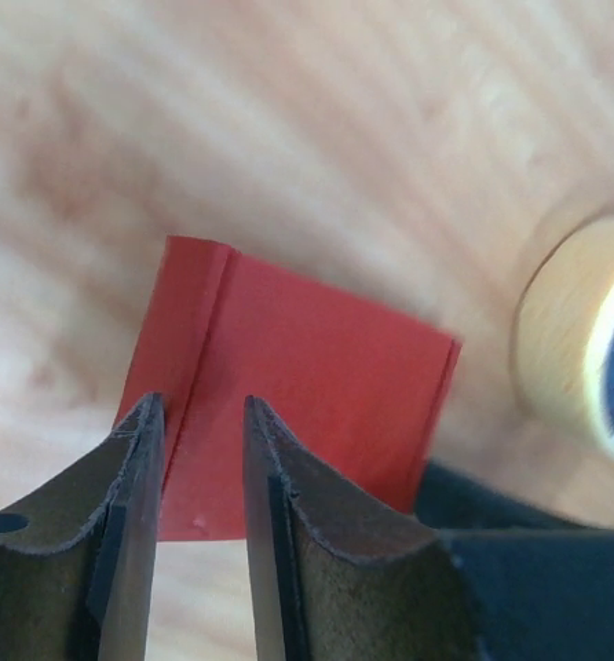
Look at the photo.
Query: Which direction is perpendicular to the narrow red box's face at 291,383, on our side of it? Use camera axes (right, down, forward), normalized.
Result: [0.72, 0.18, -0.67]
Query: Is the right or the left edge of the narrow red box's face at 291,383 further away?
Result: Right
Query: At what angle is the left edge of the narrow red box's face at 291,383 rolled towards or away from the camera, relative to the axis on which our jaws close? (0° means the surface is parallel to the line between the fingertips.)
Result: Towards by 37 deg
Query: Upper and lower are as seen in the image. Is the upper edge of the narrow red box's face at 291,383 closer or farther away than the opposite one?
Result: Closer
